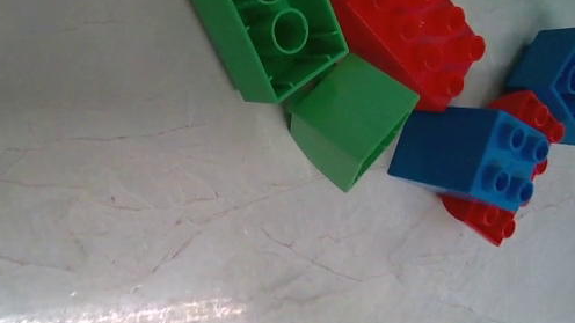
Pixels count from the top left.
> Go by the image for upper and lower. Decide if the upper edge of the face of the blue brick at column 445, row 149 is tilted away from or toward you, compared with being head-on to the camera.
Away from me.
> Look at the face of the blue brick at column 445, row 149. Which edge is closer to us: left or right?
The right edge.
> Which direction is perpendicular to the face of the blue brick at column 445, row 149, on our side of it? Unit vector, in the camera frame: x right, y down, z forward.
[-0.77, -0.25, -0.59]
